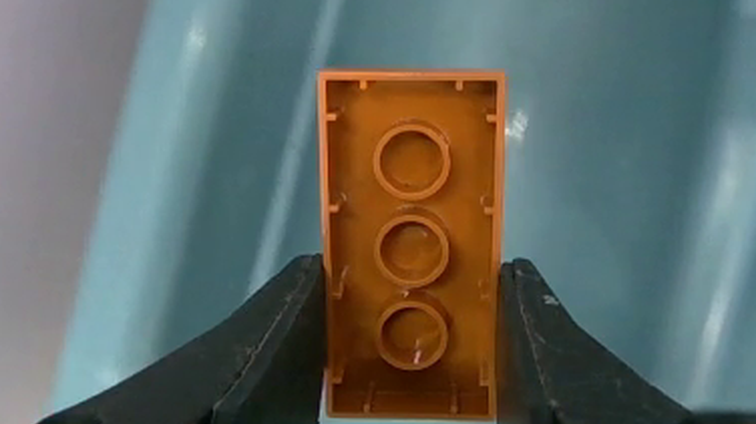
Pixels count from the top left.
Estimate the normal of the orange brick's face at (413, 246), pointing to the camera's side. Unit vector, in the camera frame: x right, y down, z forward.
(-0.07, 0.13, -0.99)

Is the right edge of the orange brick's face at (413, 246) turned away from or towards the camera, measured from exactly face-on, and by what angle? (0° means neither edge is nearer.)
towards by 1 degree

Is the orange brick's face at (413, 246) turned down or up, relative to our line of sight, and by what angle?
down by 10 degrees

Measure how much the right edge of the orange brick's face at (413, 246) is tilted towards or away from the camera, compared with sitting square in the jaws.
0 degrees

